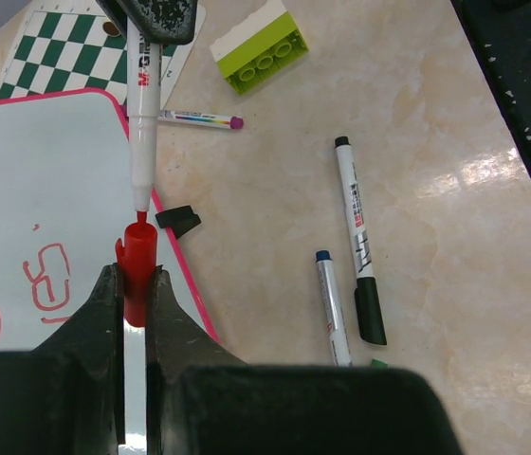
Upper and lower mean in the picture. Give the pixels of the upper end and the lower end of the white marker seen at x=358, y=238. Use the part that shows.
x=342, y=136 and x=374, y=344
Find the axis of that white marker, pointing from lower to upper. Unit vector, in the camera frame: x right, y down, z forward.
[-0.09, -0.97, 0.24]
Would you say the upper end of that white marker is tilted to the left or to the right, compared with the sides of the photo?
To the left.
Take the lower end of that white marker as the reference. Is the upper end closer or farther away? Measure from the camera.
Farther away.
